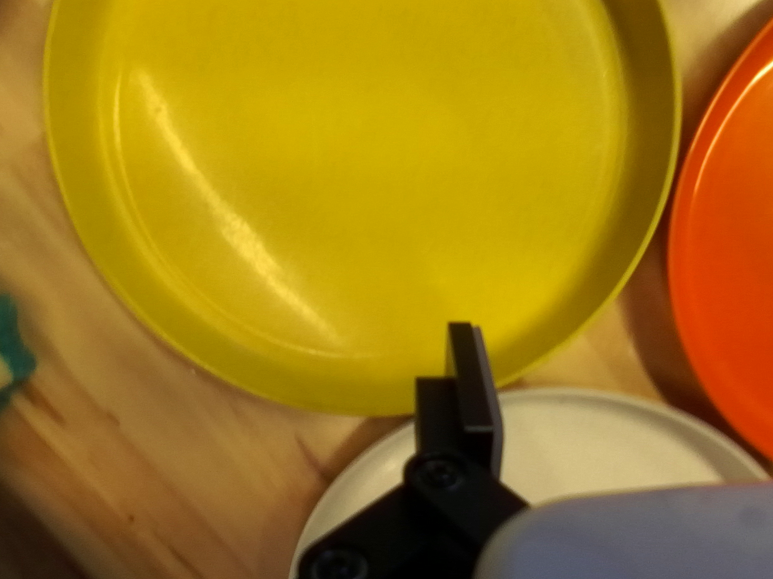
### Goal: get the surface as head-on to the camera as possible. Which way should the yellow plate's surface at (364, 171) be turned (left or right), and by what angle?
turn it 4 deg right

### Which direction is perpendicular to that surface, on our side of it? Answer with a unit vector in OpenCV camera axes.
(-0.04, 0.18, -0.98)

